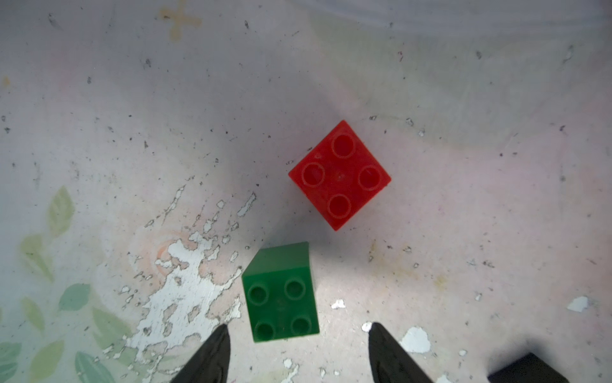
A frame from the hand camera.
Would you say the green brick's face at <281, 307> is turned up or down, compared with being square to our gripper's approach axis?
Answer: Up.
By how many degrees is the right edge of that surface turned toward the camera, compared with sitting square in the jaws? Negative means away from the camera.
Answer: 3
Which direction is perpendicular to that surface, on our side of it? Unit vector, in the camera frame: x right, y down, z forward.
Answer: x=-0.02, y=-0.02, z=-1.00
